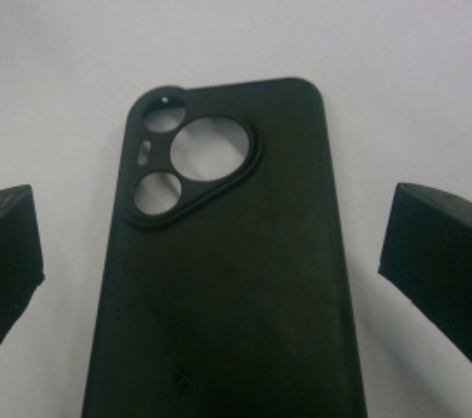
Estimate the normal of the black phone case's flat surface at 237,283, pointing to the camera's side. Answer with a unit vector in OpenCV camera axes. [-0.09, -0.45, -0.89]
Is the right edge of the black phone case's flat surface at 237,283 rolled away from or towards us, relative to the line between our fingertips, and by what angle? towards by 13 deg
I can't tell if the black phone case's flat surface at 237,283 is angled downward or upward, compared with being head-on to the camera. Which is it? up
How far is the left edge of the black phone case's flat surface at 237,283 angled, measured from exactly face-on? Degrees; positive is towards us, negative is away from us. -5
